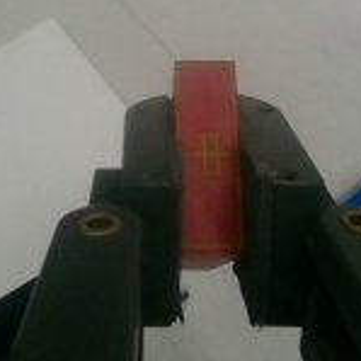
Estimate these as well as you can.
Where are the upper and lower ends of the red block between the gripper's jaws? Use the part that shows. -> column 203, row 60 and column 217, row 267
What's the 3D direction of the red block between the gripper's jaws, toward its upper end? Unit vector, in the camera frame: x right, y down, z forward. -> x=-0.04, y=-0.96, z=0.28
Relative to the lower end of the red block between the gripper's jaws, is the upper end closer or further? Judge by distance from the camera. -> further
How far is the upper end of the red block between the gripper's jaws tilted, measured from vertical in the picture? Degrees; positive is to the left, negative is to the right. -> 4
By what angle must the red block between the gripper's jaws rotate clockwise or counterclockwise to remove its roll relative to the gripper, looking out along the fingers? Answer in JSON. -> {"turn": "CW", "degrees": 2}
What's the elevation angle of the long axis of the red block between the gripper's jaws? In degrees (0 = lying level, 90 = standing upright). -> 9°
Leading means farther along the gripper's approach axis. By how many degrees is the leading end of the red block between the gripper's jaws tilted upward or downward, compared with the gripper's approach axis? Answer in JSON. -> {"direction": "up", "degrees": 48}
